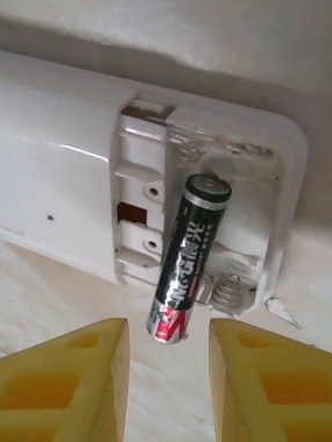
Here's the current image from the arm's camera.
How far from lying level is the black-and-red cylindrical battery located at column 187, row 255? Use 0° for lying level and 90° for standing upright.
9°

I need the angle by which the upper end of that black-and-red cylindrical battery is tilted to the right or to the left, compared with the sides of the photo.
to the right by 16°

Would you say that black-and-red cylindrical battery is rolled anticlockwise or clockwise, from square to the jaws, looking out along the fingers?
clockwise

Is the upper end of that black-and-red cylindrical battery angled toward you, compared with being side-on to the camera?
yes

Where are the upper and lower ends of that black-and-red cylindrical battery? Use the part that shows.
column 211, row 173 and column 162, row 342

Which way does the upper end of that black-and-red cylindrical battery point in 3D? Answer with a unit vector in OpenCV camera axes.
(0.20, -0.80, -0.57)

